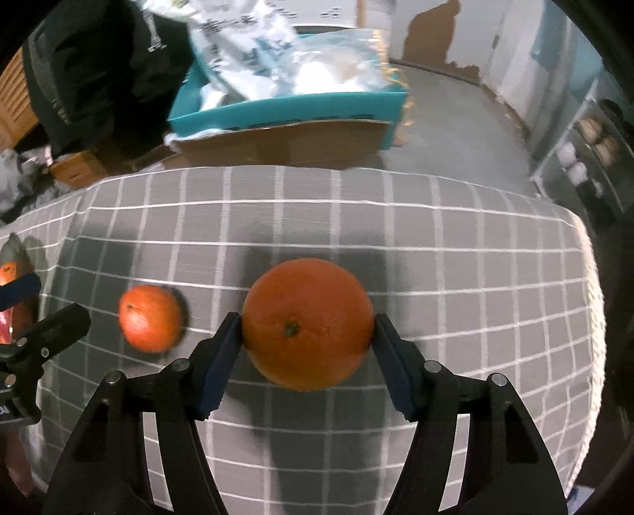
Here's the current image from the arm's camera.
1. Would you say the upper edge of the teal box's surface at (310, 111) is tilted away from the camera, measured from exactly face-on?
No
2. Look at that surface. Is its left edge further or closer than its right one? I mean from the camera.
Closer
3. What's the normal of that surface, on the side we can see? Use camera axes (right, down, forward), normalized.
[0.14, 0.90, -0.41]
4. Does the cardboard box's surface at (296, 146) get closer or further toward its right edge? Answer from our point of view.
Further
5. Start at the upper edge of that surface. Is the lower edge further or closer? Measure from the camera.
Further
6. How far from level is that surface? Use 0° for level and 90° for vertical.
88°
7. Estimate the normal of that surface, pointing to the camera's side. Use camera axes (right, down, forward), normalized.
[0.14, 0.94, -0.33]
